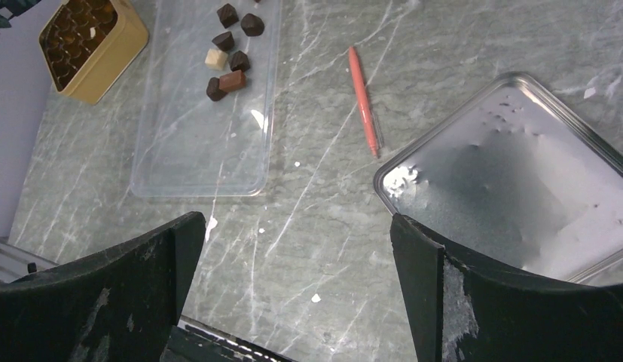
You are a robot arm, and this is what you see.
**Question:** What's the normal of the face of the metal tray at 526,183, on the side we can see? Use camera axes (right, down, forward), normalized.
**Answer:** [-0.40, -0.17, -0.90]

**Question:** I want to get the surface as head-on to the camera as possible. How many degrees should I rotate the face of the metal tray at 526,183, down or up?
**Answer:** turn it down by 10°

